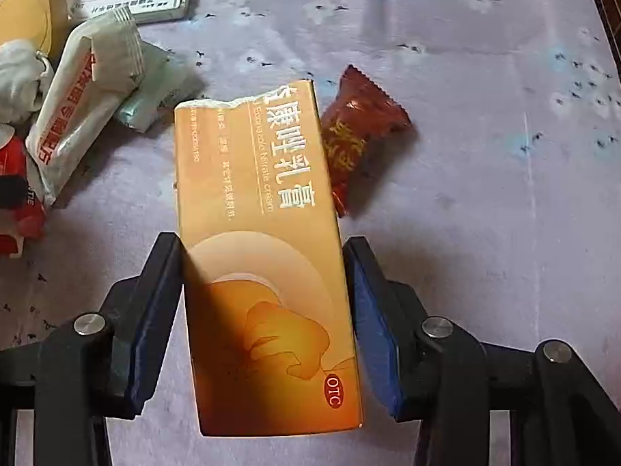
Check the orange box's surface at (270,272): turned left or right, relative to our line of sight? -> left
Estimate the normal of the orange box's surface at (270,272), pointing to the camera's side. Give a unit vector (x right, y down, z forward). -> x=-0.08, y=-0.11, z=-0.99
